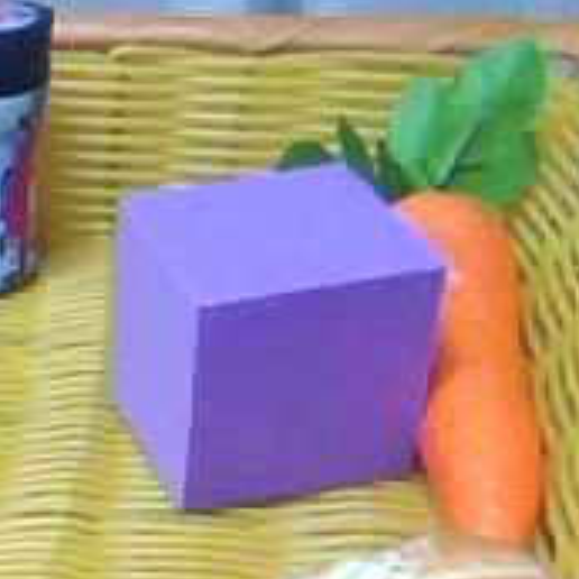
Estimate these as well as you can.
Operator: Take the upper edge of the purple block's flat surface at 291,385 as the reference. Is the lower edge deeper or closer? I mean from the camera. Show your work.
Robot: Normal (right, down, forward): (0.38, 0.49, -0.78)
Result: Deeper.
